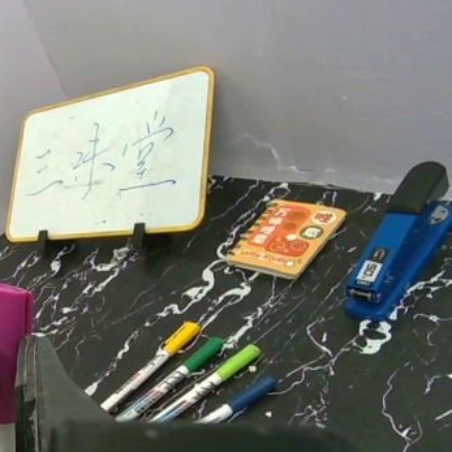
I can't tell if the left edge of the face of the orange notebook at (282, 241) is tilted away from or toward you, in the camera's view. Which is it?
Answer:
away from me
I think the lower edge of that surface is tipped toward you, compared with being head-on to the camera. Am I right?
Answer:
yep
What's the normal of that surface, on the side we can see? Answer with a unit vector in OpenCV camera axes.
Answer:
(-0.21, -0.78, -0.59)
